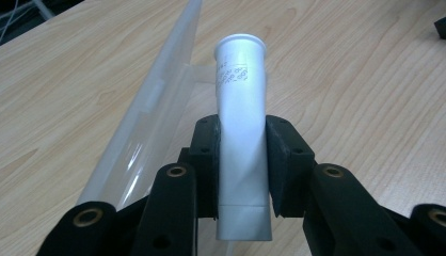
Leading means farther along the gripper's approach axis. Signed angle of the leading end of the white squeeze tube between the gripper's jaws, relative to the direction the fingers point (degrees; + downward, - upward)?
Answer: -53
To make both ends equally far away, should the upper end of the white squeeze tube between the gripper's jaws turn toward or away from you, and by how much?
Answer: turn it 21° toward me
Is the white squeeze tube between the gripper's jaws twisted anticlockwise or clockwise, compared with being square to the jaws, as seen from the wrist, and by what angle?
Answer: 2° clockwise
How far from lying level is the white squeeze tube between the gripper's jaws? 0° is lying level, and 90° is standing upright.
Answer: 11°
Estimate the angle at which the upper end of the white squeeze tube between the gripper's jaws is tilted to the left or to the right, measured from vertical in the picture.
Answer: 0°
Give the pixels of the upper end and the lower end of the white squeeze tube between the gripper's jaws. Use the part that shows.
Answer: (241, 34) and (243, 240)
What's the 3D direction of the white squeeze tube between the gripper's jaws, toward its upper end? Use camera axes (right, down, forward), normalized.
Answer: (0.02, -0.94, 0.33)
